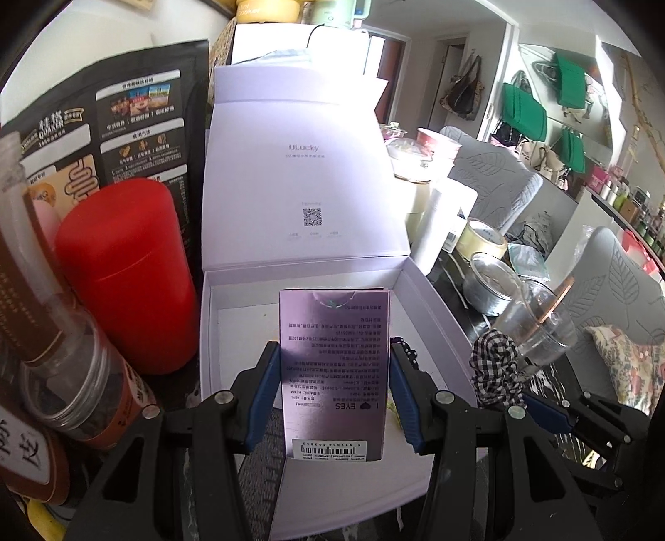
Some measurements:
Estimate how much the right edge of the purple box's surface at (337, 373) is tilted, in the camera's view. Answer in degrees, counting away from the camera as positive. -2
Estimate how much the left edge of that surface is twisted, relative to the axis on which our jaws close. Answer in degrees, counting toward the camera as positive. -4
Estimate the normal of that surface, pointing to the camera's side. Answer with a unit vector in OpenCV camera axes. x=-0.05, y=-0.11, z=-0.99
